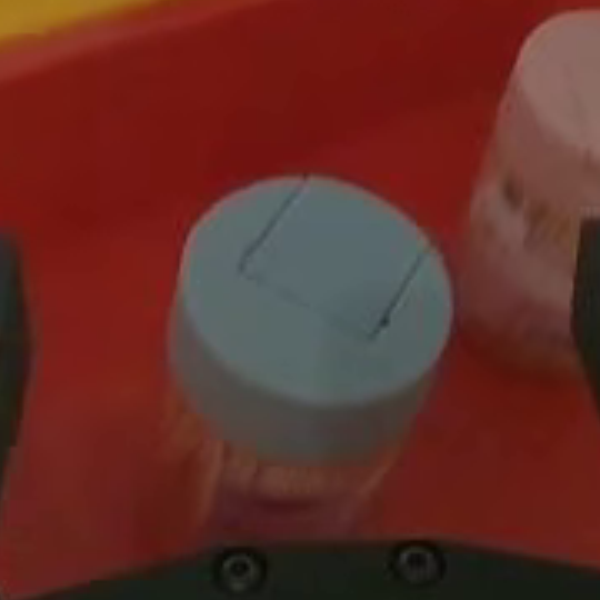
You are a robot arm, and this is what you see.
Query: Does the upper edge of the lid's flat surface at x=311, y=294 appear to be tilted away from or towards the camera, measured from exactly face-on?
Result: Away.
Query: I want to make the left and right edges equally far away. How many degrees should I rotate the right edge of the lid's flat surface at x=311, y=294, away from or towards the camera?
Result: Turn it 10° towards the camera.
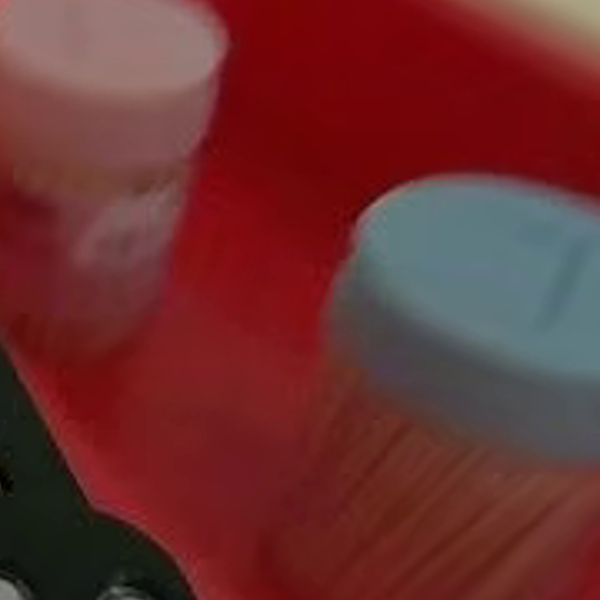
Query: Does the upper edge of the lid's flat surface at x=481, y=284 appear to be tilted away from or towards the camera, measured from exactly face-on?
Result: Away.
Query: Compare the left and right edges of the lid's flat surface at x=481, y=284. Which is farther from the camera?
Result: Right.
